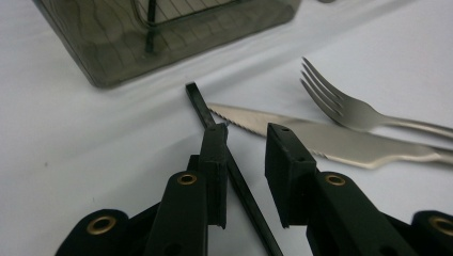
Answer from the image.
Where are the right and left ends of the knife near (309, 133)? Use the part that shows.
(450, 169) and (207, 107)
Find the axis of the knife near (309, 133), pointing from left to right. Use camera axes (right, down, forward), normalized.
x=0.97, y=0.25, z=-0.01
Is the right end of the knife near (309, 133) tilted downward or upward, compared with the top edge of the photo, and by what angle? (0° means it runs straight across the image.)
14° down
